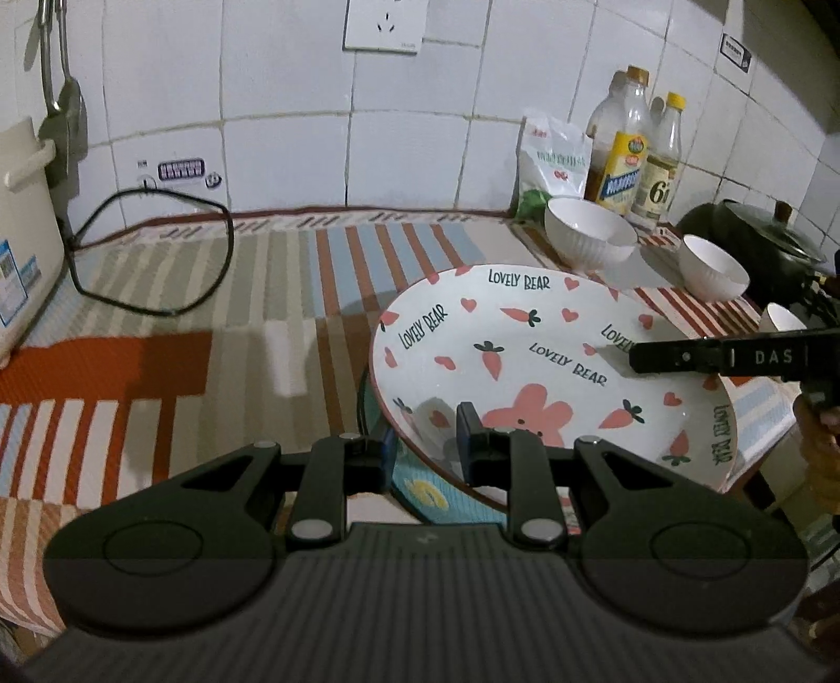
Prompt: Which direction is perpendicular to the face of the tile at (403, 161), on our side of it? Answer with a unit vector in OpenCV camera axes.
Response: x=0.27, y=0.68, z=-0.68

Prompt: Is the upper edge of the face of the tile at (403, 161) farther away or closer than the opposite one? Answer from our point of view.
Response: Closer

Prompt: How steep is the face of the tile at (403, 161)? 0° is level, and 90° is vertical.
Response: 88 deg

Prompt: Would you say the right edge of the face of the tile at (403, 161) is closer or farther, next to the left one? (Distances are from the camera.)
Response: Farther

